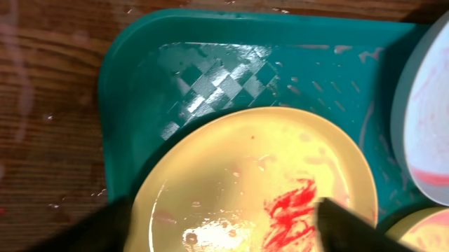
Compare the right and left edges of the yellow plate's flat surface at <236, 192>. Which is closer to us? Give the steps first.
Normal (right, down, forward): [0.22, 0.16, -0.96]
Result: The left edge
